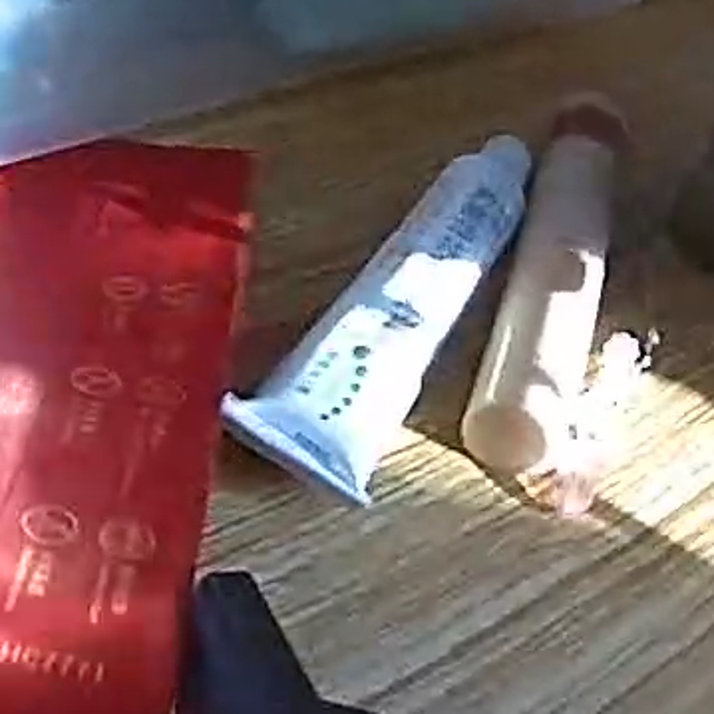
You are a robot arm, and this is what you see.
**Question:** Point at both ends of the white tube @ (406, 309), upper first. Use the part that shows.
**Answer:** (516, 139) and (289, 476)

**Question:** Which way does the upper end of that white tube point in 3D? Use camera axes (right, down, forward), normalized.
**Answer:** [0.45, -0.61, 0.65]

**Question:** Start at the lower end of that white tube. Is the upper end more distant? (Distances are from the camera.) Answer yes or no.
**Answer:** yes

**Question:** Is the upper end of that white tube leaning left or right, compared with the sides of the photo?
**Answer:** right

